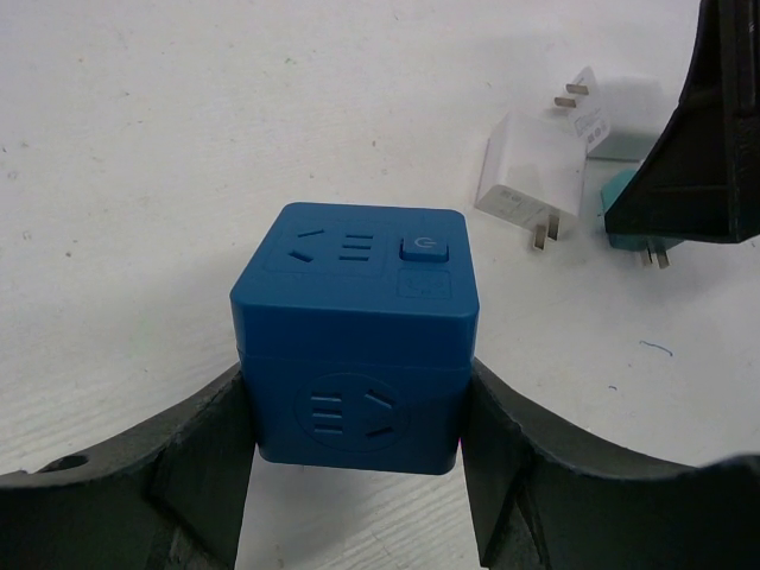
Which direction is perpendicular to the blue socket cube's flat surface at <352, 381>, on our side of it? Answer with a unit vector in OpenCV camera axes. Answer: [-0.09, 0.50, -0.86]
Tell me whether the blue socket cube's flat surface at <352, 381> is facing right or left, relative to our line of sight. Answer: left
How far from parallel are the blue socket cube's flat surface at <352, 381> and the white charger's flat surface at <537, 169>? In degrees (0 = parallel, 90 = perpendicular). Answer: 54°
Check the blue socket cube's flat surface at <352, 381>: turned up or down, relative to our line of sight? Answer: down
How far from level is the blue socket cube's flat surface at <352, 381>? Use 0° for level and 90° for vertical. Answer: 54°
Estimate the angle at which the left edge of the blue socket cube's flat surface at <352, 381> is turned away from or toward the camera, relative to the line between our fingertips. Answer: away by 5°
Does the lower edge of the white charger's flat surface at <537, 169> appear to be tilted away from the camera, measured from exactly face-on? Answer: no
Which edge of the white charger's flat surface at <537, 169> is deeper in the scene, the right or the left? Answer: right
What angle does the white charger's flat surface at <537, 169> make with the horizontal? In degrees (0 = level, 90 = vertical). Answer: 3°
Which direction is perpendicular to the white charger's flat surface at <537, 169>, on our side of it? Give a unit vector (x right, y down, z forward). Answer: [0.22, -0.36, -0.91]
